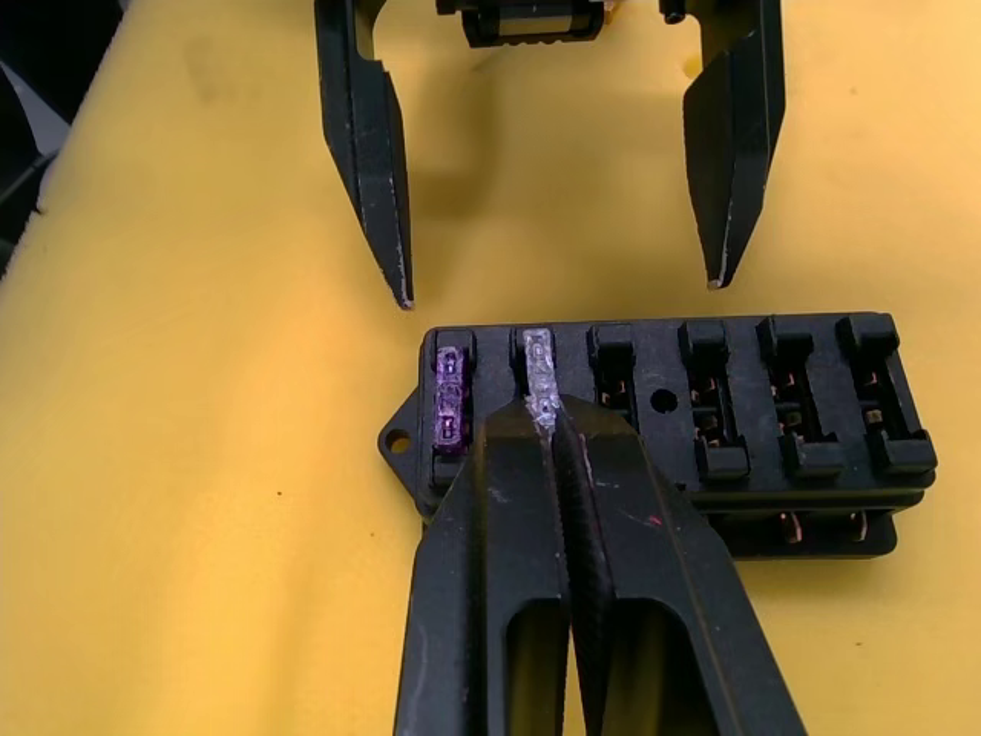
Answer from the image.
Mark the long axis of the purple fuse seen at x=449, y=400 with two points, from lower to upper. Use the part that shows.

x=448, y=453 and x=451, y=347

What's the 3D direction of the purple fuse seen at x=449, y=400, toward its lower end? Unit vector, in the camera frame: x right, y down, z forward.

(0.01, 0.89, -0.46)

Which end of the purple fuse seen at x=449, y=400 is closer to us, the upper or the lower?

Lower.

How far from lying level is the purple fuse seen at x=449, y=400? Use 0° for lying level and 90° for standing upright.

4°.

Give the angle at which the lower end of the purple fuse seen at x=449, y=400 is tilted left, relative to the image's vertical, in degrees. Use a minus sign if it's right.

1

